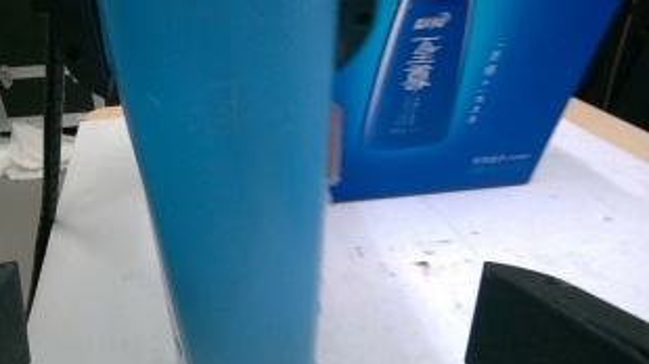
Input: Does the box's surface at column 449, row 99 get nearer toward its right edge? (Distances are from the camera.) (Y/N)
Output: N
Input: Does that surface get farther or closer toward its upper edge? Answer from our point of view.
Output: Closer
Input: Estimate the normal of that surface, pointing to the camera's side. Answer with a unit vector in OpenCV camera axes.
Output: [0.30, 0.52, -0.80]
